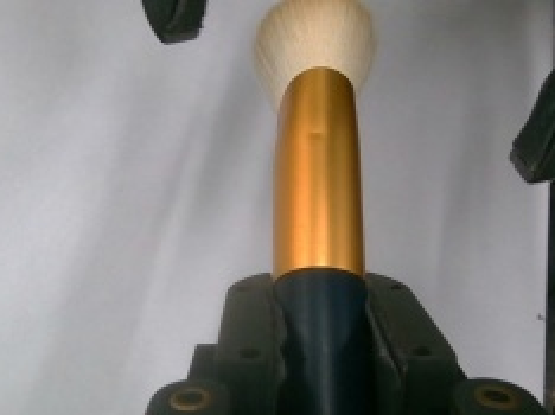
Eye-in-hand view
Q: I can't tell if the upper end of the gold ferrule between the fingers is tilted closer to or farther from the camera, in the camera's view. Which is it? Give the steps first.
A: Ends: upper column 318, row 69; lower column 319, row 279
Axis, lower to upper (right, down, forward): x=0.02, y=-0.88, z=0.48
Result: farther from the camera
